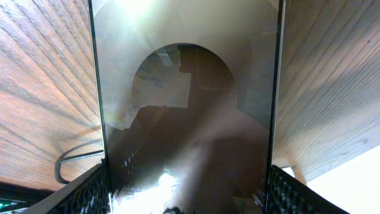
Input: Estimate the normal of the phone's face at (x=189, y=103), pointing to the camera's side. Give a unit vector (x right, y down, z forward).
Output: (-0.11, 0.18, -0.98)
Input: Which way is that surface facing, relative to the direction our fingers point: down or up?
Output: up
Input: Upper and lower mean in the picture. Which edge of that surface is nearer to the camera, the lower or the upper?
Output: upper
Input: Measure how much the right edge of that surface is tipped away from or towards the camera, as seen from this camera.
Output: towards by 7 deg
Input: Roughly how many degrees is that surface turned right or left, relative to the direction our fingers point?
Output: left by 6 deg
